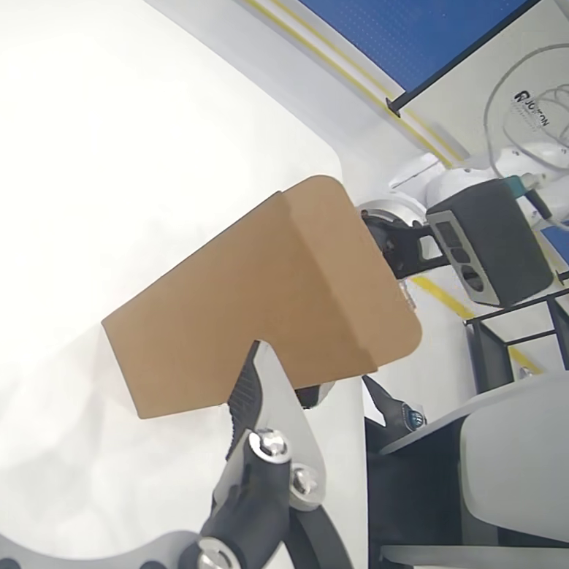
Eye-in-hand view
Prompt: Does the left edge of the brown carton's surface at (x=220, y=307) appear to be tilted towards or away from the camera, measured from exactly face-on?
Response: Away.

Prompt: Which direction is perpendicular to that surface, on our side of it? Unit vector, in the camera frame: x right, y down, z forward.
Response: x=-0.41, y=0.18, z=-0.89

